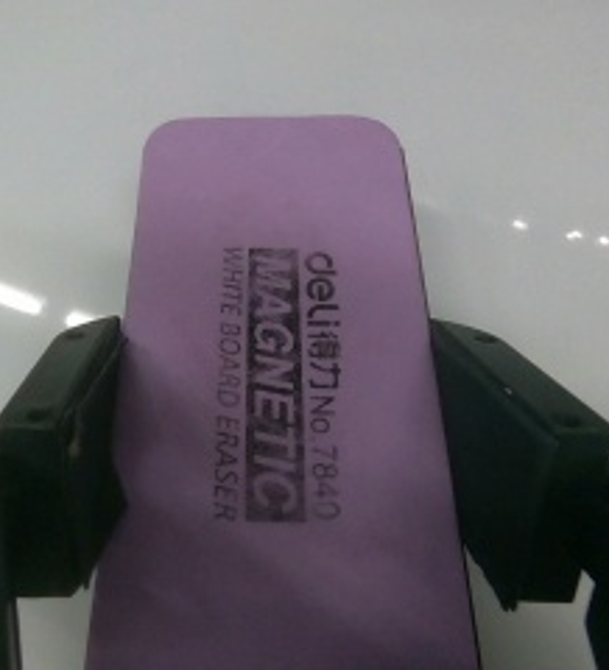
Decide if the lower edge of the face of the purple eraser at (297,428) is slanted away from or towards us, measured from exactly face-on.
Towards us

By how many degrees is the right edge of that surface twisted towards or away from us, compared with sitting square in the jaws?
Towards us by 3 deg

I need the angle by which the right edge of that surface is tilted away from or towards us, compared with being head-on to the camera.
Away from us by 5 deg

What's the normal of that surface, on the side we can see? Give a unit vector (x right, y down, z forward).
[0.09, -0.43, -0.90]

